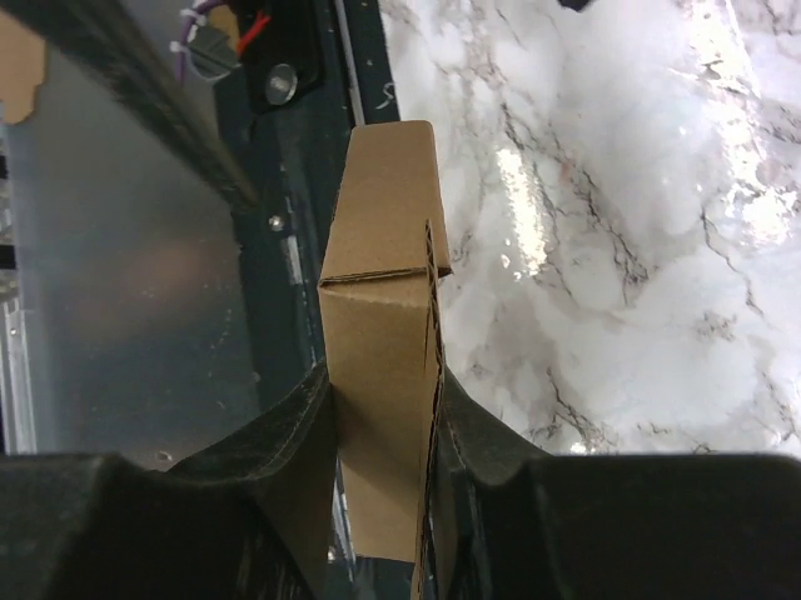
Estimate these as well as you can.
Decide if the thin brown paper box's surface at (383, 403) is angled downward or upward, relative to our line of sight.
Down
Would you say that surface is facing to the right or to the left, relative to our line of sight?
Left
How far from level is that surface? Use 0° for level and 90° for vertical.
36 deg
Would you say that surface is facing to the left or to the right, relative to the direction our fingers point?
Left
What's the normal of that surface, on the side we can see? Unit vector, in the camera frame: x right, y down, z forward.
(-0.27, 0.55, -0.79)
